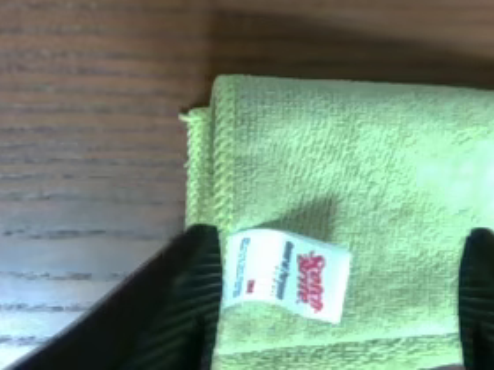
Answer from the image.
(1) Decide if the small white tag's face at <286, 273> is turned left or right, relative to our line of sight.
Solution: Right.
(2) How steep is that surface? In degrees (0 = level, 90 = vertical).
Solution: 3°.
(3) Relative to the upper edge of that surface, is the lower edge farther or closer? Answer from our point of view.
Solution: Farther.
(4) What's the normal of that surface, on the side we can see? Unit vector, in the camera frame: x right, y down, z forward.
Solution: x=0.17, y=0.28, z=-0.95
